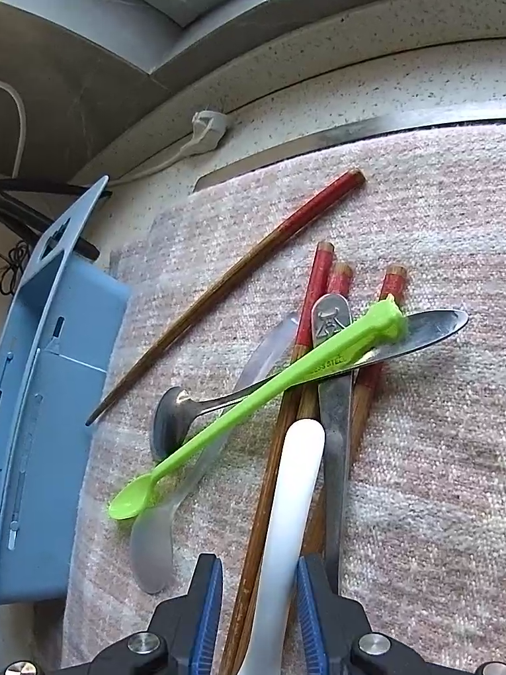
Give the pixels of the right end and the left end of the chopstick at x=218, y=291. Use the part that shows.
x=361, y=172 and x=88, y=427

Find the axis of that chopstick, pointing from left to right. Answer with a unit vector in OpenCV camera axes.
x=0.71, y=-0.60, z=-0.37

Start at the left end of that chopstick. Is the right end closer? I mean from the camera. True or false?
true

